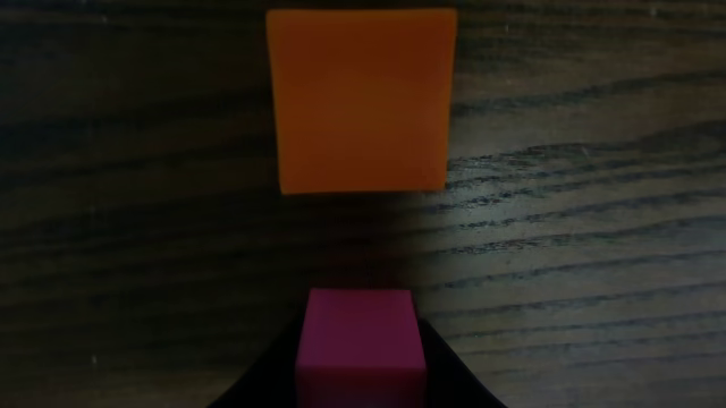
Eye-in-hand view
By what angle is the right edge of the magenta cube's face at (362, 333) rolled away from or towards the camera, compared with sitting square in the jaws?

away by 1 degree

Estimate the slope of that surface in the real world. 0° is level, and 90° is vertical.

89 degrees

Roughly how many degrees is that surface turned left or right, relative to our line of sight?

right by 2 degrees

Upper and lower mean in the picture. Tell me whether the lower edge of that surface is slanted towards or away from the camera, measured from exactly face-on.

towards

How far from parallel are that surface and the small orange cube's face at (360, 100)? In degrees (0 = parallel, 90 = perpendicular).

88 degrees

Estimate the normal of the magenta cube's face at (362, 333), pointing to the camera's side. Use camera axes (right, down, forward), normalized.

x=0.02, y=-0.95, z=-0.33

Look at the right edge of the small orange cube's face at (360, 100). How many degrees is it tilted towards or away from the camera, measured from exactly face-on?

away by 2 degrees

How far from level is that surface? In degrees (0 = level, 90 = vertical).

1 degree

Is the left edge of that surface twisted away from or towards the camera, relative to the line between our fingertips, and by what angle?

towards by 5 degrees

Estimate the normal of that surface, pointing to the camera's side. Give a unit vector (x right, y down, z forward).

x=0.04, y=0.36, z=-0.93

